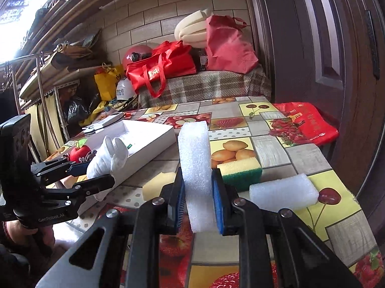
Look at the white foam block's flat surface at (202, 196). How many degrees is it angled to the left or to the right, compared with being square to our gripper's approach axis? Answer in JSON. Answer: {"direction": "left", "degrees": 1}
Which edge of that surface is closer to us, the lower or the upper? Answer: Upper.
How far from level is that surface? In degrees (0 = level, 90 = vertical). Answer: 76 degrees.
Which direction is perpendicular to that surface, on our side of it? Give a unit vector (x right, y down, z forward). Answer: [-0.05, 0.26, -0.96]
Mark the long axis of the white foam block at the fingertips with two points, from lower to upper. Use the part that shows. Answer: (204, 233) and (191, 122)
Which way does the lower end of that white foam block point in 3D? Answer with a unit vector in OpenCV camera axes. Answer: [0.11, 0.97, 0.23]
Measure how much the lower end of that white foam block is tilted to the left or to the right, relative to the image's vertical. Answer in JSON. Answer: {"direction": "right", "degrees": 7}
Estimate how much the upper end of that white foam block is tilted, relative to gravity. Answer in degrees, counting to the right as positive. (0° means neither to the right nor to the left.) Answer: 6
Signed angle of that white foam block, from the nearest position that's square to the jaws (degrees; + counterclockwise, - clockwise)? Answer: 6
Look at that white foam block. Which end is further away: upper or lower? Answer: Lower.
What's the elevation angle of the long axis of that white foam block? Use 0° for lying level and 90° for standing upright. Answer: 74 degrees.
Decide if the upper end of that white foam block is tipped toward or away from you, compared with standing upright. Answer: Away.
